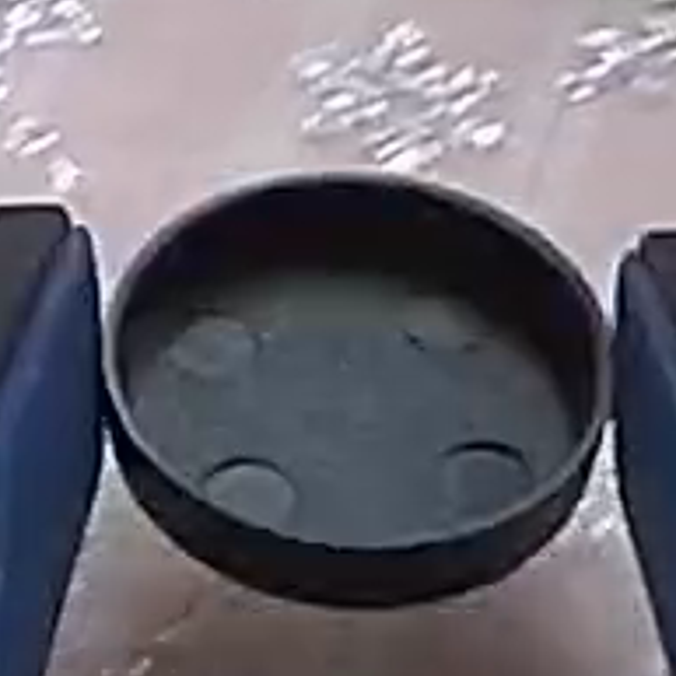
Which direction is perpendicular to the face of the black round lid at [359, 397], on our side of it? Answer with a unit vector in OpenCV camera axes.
[0.07, -0.02, -1.00]
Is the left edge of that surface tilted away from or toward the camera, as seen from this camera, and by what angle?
4 degrees toward the camera
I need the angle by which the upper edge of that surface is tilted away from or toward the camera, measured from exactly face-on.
0 degrees
